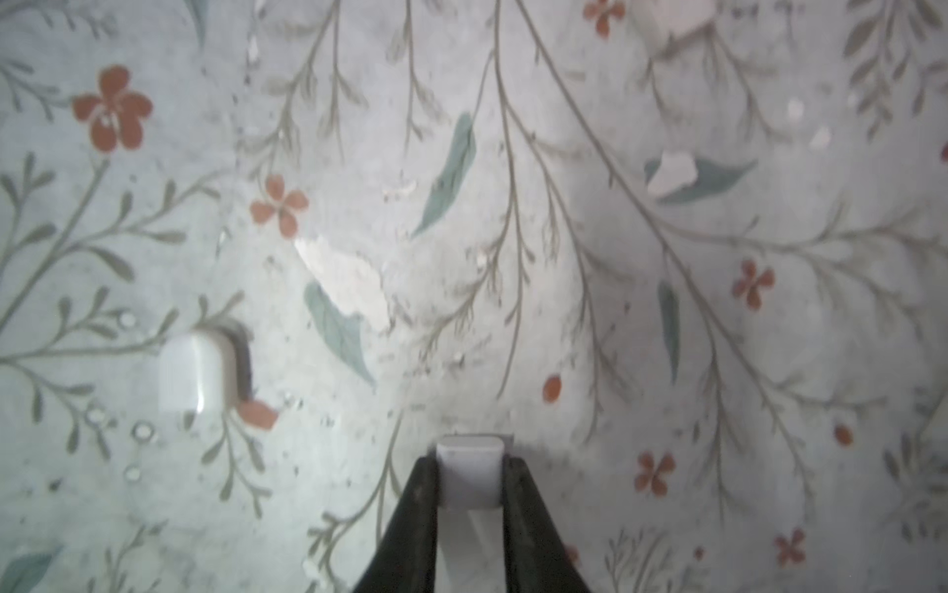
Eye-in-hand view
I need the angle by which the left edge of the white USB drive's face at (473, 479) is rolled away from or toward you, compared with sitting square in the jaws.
1 degree toward
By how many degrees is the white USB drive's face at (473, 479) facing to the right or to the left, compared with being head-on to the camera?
2 degrees right
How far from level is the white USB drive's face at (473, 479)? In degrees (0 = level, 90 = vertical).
4 degrees
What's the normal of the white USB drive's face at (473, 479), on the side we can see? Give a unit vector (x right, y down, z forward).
[0.03, 0.04, -1.00]
